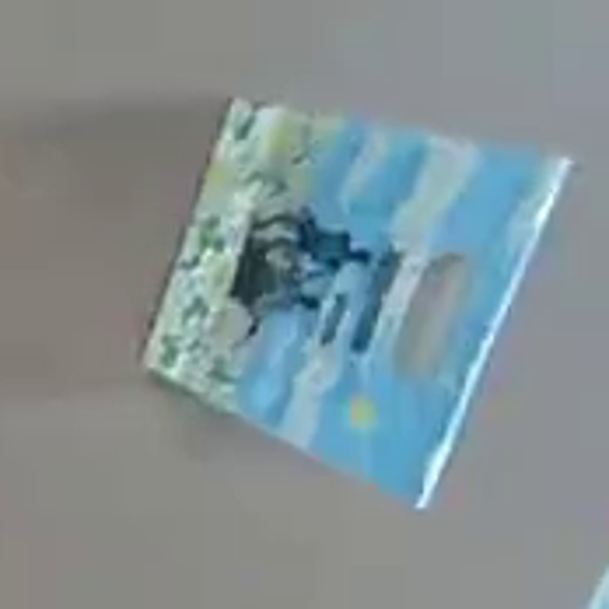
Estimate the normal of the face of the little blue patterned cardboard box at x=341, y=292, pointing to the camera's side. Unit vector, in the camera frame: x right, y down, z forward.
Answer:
(-0.73, -0.21, -0.65)
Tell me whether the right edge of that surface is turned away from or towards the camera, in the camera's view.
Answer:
towards the camera
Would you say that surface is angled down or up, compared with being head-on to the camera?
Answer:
up
